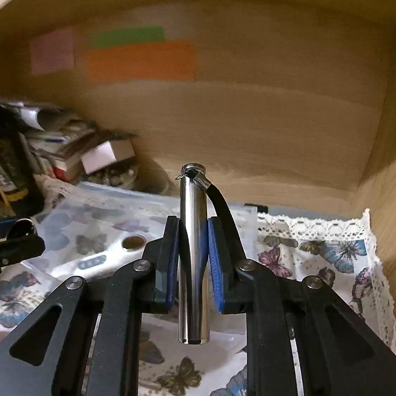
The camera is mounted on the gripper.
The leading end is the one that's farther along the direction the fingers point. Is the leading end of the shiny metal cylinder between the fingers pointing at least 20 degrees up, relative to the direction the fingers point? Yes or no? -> Yes.
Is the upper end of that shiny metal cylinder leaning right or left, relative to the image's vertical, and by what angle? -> 0 degrees.
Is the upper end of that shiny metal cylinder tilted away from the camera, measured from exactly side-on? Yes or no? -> Yes.
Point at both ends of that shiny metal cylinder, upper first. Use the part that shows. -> (192, 163) and (193, 344)
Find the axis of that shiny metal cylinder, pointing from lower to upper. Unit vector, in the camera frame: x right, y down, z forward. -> (-0.02, -0.91, 0.42)
